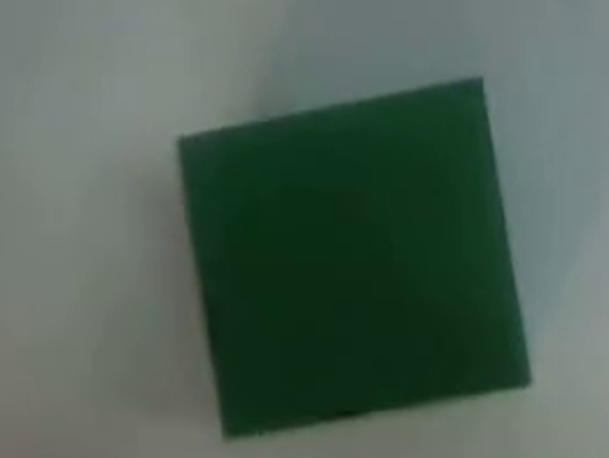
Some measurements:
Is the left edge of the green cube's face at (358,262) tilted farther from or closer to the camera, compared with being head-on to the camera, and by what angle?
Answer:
farther by 4°
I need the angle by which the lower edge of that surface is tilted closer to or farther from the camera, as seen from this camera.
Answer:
closer by 5°
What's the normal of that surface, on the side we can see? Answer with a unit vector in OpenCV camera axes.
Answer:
x=-0.11, y=-0.10, z=-0.99
